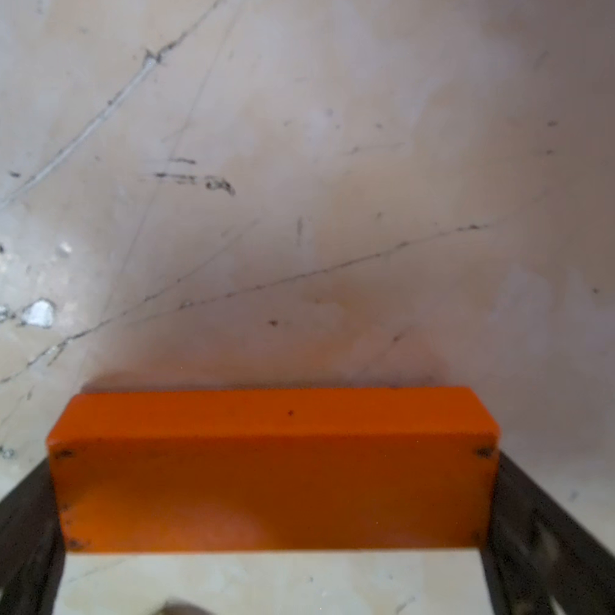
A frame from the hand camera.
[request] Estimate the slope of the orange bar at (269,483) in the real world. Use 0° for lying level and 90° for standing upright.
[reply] 3 deg
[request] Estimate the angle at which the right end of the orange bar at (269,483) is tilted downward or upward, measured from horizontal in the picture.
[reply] 5 deg down
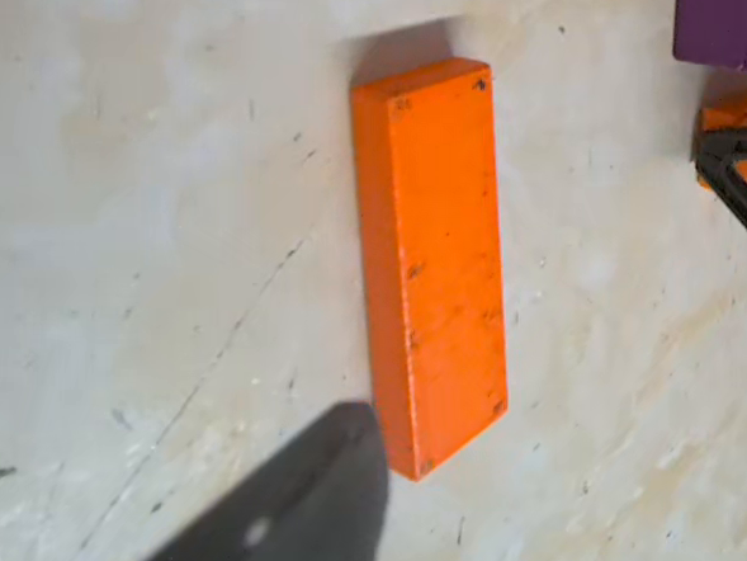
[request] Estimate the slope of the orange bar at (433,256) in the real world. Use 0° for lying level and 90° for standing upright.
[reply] 0 deg
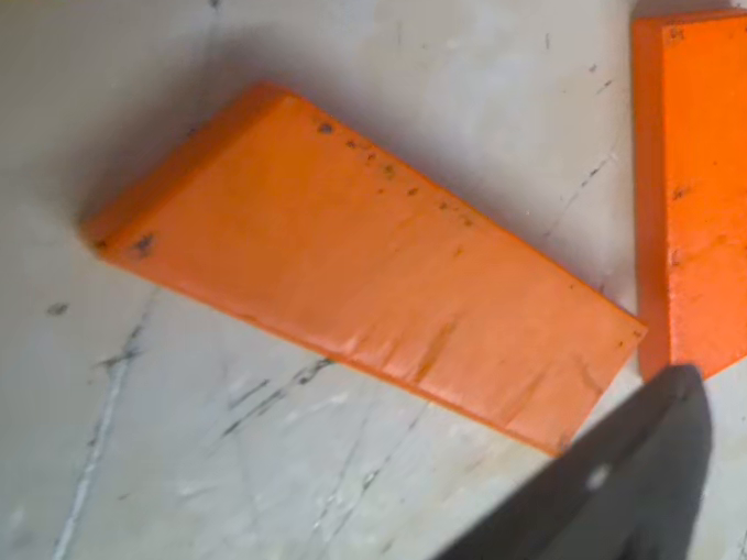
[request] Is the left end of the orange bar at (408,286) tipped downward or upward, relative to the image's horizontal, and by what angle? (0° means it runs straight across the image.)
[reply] 30 deg up
